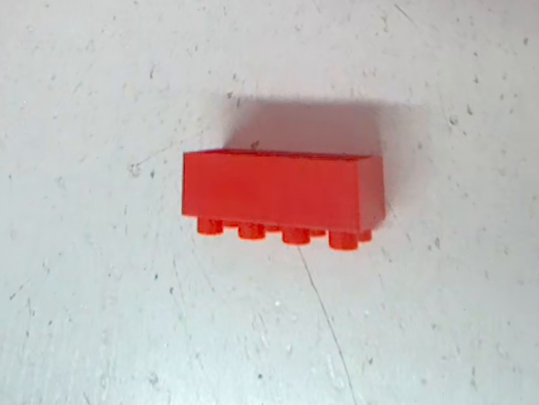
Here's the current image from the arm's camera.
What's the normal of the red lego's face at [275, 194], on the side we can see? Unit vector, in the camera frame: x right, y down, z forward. (-0.40, 0.10, -0.91)
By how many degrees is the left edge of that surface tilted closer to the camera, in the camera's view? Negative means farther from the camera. -23
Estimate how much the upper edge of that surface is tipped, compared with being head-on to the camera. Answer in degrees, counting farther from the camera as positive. -6
